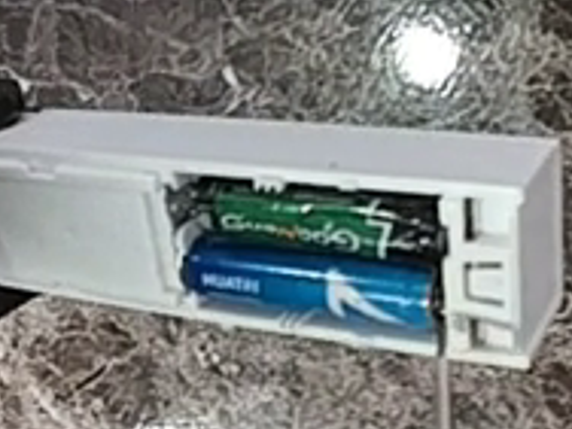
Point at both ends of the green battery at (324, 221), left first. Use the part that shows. (206, 209) and (441, 233)
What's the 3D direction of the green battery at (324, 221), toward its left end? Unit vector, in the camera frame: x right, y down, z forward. x=-0.86, y=-0.09, z=0.50
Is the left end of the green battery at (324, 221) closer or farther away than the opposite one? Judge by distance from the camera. Farther away
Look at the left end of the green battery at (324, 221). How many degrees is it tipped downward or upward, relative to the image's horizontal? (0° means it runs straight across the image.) Up by 6 deg
